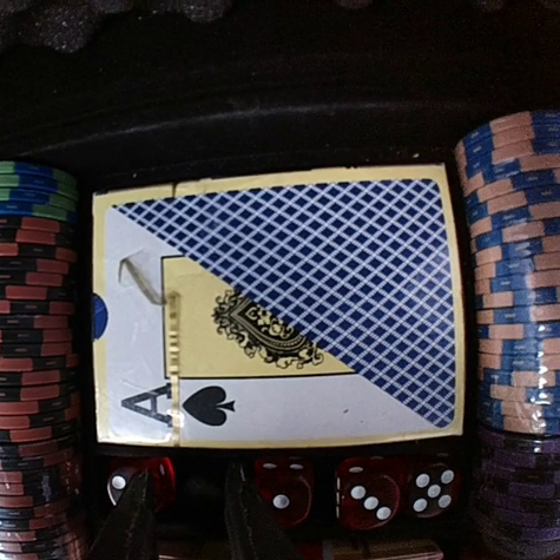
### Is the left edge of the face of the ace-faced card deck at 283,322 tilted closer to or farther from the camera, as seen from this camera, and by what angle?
farther by 1 degree

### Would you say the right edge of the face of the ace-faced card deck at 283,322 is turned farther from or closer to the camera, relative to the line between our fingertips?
closer

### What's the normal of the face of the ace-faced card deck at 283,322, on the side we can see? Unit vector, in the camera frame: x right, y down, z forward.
(-0.02, -0.10, -1.00)

